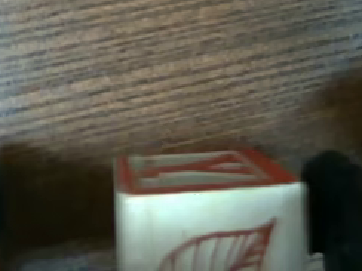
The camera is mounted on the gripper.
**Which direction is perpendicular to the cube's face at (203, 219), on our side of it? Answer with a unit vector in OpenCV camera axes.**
[0.01, 0.26, -0.97]

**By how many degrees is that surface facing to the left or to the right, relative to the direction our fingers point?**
2 deg left

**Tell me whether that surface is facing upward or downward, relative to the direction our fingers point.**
up

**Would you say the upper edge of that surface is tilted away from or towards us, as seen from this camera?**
towards

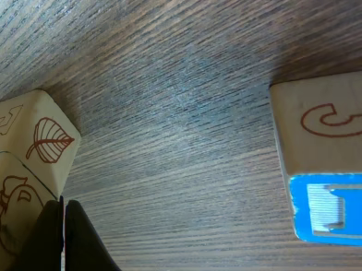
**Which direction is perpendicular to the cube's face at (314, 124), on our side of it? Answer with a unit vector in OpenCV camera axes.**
[-0.25, -0.65, -0.71]

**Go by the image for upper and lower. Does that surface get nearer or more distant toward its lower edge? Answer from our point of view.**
nearer

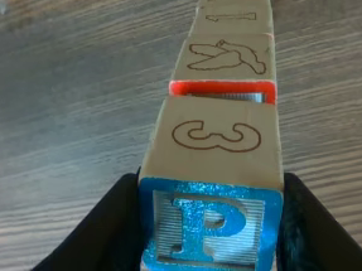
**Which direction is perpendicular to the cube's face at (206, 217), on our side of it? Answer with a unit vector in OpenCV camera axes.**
[-0.18, 0.49, -0.85]

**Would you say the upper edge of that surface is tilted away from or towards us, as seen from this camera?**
towards

